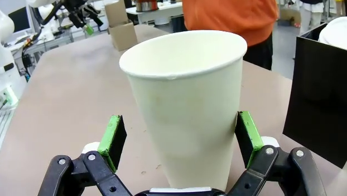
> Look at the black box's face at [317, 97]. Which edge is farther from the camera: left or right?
Left
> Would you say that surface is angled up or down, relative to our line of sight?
Down
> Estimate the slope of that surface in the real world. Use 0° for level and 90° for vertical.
89°
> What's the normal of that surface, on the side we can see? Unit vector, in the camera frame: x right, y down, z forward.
[-0.86, 0.37, -0.35]
